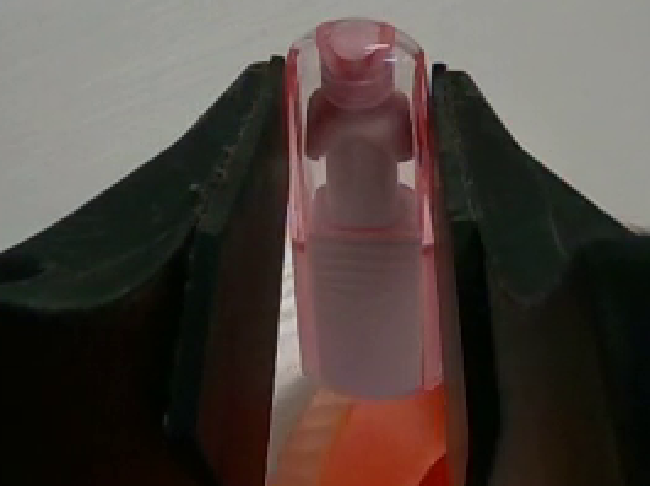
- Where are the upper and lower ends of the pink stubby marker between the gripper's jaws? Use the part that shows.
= column 355, row 19 and column 372, row 398
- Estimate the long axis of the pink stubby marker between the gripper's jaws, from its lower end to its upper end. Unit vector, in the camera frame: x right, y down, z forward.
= (-0.06, -0.68, -0.73)
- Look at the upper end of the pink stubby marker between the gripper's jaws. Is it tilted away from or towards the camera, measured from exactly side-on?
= towards
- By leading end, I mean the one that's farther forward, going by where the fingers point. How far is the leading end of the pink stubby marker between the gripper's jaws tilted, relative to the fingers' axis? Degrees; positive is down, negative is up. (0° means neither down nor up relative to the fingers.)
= -72
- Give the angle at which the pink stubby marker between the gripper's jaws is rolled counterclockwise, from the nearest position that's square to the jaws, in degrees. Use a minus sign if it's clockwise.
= 0
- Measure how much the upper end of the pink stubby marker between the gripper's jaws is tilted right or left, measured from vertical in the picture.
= 3° left
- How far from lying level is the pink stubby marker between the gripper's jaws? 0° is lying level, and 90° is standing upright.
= 54°
